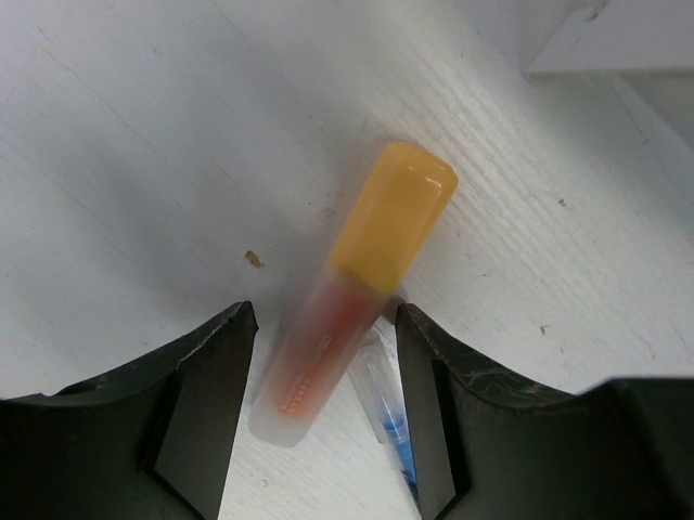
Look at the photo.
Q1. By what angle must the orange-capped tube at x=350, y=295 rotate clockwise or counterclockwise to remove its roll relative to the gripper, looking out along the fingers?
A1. Turn it counterclockwise by 28°

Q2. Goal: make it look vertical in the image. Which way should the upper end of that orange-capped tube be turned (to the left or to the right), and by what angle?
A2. Turn it to the left by 29°

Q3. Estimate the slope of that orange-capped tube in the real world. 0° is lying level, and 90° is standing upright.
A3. 2°

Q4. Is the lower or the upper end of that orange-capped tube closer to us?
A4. The upper end

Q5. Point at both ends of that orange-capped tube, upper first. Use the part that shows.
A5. x=429, y=151 and x=268, y=443

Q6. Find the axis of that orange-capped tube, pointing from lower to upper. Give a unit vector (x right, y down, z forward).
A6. x=0.43, y=-0.82, z=-0.37

